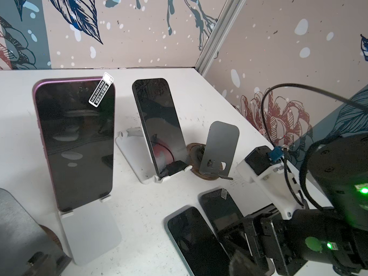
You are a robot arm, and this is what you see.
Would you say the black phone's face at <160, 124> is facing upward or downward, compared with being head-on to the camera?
upward
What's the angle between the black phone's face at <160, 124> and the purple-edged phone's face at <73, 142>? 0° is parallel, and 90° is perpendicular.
38°
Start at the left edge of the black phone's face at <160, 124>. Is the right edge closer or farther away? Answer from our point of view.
farther away
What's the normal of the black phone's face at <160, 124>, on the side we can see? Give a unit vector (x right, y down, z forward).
(0.70, -0.16, -0.70)
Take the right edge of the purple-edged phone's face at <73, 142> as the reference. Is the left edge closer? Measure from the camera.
yep
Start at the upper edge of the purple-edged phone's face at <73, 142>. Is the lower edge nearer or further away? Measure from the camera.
further away
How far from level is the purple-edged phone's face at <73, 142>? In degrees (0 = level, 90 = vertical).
73°
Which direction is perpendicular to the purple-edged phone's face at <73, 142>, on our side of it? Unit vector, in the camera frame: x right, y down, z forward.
(0.69, 0.48, -0.54)
